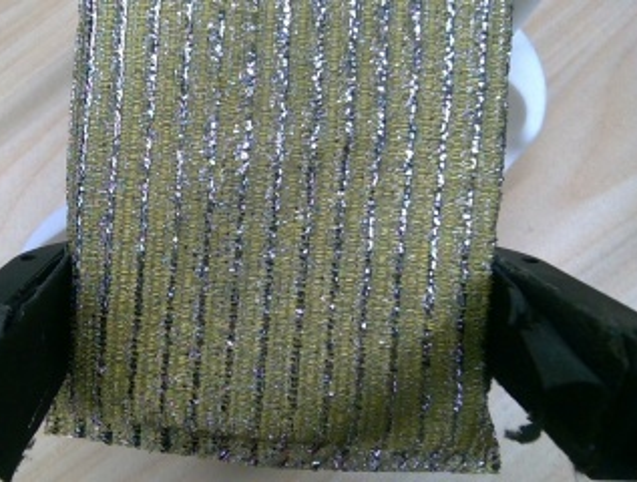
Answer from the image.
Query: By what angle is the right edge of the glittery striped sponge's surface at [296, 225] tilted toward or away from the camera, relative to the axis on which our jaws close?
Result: 3° toward
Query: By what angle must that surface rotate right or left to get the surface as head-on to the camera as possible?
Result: turn it 5° left
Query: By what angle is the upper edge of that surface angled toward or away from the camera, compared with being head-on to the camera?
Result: 0°
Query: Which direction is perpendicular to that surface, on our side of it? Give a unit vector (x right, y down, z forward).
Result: x=0.13, y=0.03, z=-0.99
